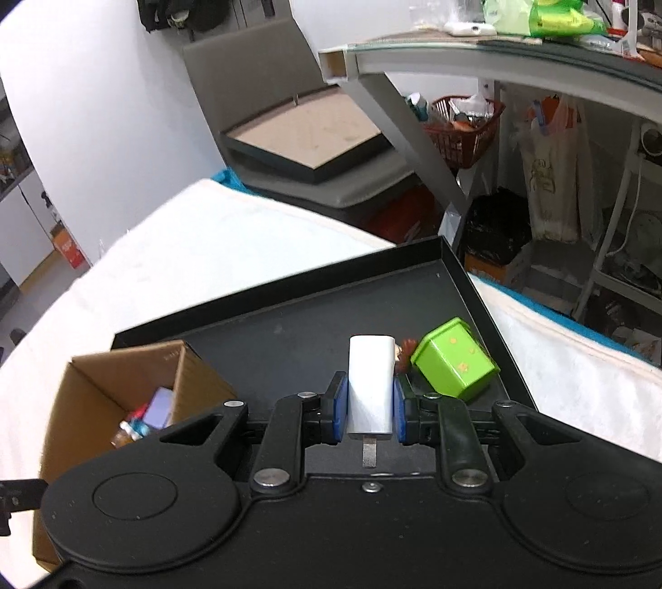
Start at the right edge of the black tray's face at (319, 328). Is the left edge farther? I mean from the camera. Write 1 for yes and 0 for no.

1

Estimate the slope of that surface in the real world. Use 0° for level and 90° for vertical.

3°

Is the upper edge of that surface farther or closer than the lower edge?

farther

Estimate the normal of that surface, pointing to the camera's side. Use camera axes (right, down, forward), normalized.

(-0.24, -0.63, -0.74)

